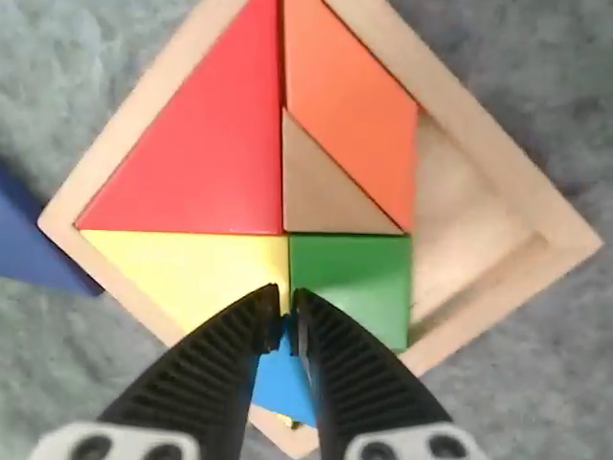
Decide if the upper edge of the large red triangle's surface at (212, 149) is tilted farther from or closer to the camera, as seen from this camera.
Closer to the camera.
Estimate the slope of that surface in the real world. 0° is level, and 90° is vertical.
2°.
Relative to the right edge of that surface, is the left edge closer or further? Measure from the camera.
Further.
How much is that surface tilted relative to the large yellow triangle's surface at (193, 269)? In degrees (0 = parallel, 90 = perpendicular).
2°.
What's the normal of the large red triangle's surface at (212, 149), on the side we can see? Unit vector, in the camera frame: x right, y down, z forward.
(-0.15, 0.30, -0.94)
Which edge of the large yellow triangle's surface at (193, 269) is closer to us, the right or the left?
The right edge.
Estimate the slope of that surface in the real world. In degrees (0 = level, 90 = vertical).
0°.
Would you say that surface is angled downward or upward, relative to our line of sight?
Downward.
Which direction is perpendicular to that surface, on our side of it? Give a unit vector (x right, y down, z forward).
(-0.17, 0.34, -0.93)
